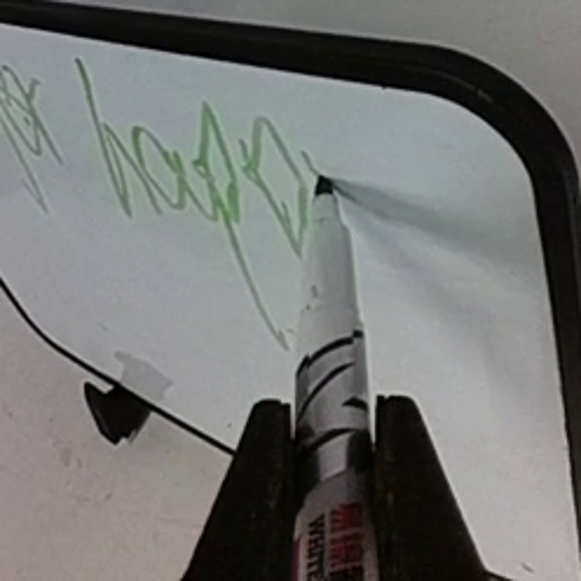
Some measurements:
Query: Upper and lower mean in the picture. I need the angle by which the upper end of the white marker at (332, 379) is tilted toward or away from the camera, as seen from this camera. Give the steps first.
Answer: Ends: upper (330, 179); lower (334, 580)
Axis, lower to upper (right, down, forward): x=0.04, y=-0.59, z=0.81
Result: 52 degrees away
